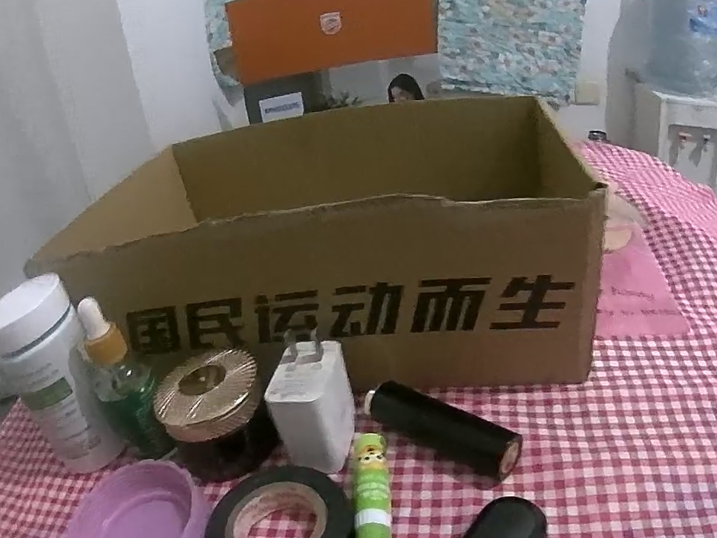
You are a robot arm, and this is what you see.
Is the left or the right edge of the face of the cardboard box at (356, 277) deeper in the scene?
Left
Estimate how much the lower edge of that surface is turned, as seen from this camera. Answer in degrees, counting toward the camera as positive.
-33
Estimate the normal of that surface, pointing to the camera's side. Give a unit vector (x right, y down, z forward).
x=-0.14, y=0.52, z=-0.84
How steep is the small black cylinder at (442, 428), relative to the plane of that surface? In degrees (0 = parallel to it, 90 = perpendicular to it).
34 degrees
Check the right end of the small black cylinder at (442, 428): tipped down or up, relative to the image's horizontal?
Down
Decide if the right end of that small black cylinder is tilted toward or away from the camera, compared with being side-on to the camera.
Toward
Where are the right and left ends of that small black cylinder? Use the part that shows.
(515, 463) and (368, 393)
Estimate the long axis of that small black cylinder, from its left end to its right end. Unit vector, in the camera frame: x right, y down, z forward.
x=0.73, y=0.23, z=-0.65
